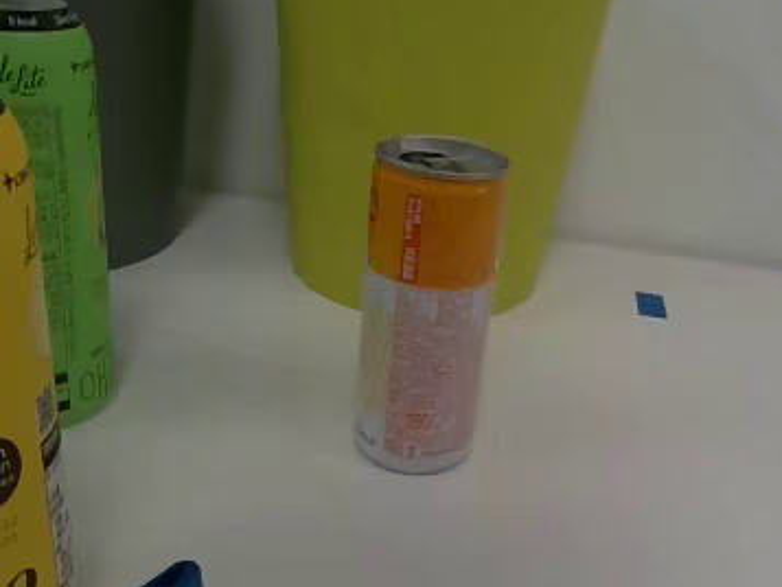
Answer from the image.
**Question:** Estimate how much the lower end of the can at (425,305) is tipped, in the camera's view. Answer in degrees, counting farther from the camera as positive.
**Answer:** 26

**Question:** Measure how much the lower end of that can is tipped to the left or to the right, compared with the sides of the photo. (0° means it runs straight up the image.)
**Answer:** 4° to the left

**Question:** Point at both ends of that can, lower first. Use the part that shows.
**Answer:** (414,472) and (437,136)

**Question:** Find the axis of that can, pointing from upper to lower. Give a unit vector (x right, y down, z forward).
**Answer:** [-0.05, 0.91, 0.41]

